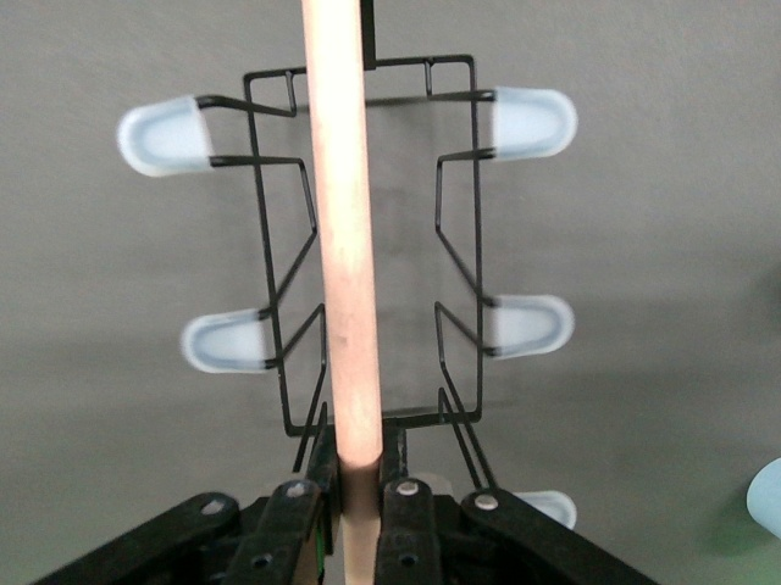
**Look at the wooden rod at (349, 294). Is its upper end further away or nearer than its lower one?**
Nearer.

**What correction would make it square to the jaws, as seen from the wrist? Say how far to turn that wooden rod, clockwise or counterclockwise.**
Turn it clockwise by 1 deg.

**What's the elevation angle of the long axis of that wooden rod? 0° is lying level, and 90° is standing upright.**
0 deg.

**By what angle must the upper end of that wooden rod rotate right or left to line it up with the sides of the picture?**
Turn it right by 4 deg.

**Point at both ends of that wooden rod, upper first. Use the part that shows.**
(331, 0) and (368, 583)

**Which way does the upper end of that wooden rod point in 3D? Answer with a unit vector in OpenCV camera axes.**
(-0.04, -0.98, -0.21)

